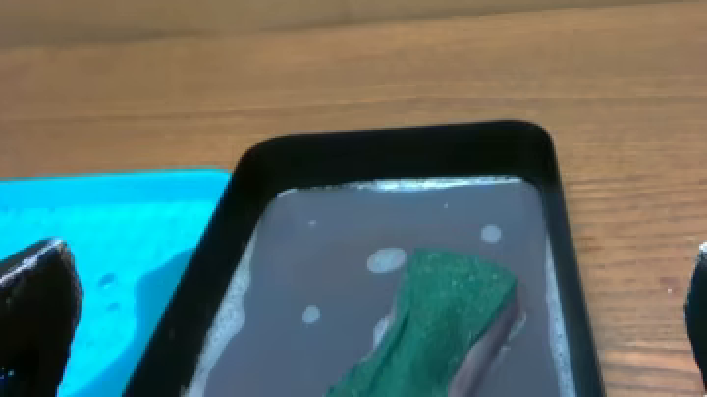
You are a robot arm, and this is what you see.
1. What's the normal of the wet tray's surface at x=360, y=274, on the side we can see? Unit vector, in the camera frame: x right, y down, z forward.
x=-0.17, y=-0.77, z=-0.61
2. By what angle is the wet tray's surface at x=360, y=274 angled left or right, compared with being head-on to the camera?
14° left
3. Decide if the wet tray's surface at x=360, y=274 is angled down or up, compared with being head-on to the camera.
Up
